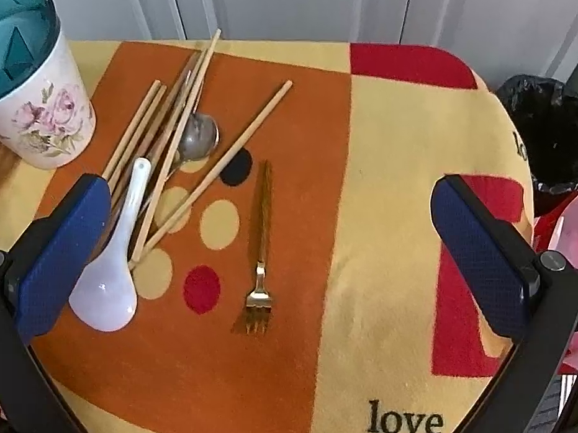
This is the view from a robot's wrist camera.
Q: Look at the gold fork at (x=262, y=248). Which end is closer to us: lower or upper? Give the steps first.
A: Ends: lower (x=256, y=334); upper (x=267, y=160)
Axis, upper to lower (right, down, forward): (-0.02, 0.95, -0.32)
Result: The lower end.
